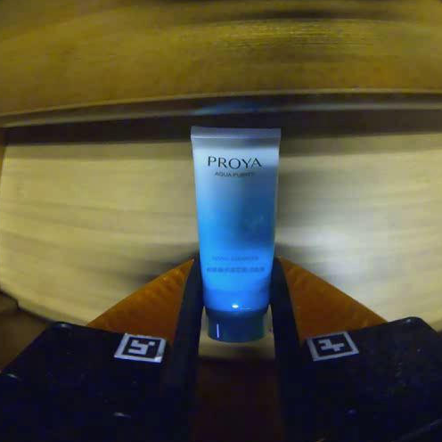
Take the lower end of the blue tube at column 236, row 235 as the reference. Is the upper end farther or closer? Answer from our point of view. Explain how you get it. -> Ends: upper column 234, row 126; lower column 237, row 341
Axis, lower to upper (right, down, forward): x=-0.02, y=-0.93, z=-0.38
Result: Closer
